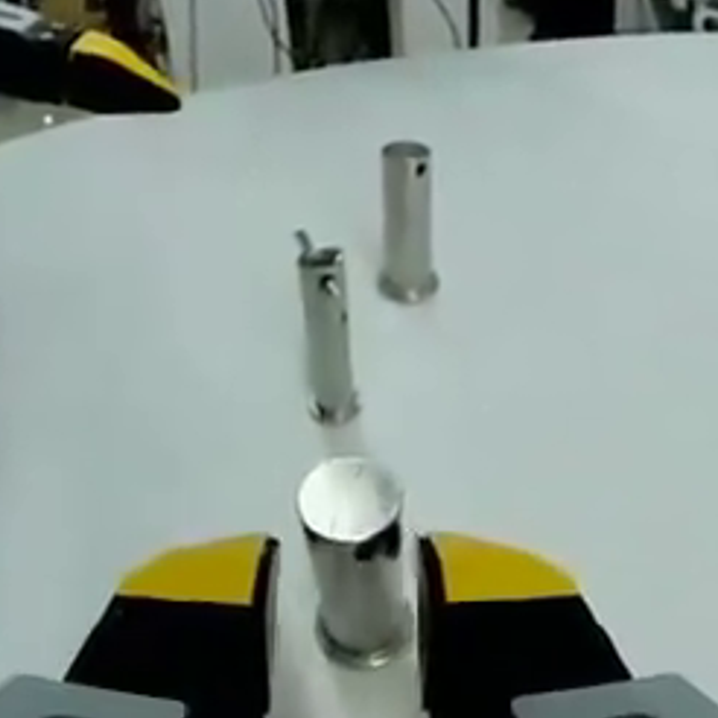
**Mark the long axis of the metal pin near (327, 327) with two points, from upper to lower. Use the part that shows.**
(319, 230) and (334, 424)

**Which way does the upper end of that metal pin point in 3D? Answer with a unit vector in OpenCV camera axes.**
(-0.03, -0.74, -0.67)

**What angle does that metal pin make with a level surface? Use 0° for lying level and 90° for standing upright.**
89°.

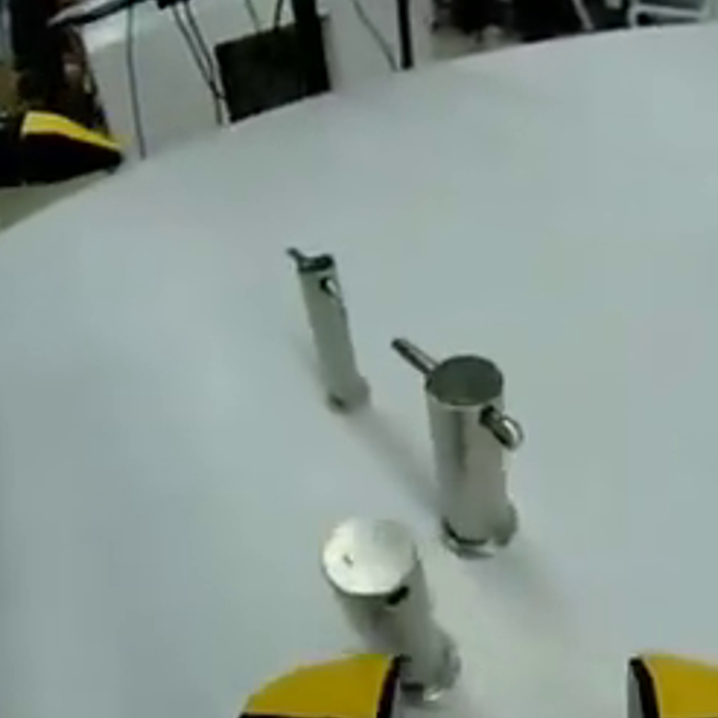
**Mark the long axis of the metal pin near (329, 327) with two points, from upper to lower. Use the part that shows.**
(311, 244) and (349, 409)

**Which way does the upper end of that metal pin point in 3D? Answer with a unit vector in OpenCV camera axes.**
(-0.16, -0.76, -0.63)

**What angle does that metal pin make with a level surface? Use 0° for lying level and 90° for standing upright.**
89°.

